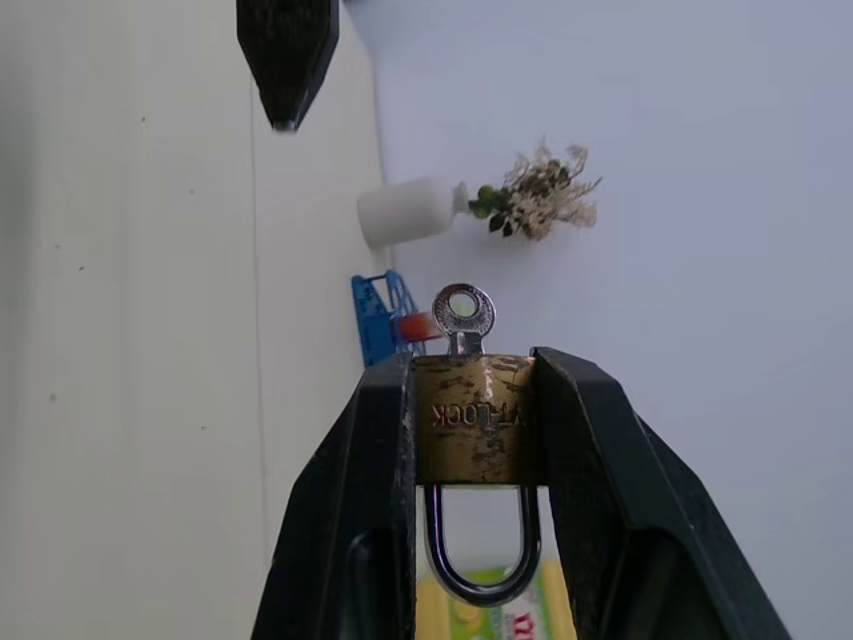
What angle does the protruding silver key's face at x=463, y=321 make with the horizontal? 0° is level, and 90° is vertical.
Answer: 73°.
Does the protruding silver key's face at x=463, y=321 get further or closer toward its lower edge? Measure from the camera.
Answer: Closer.
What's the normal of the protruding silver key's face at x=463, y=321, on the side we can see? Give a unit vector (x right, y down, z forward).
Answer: (0.01, -0.36, -0.93)
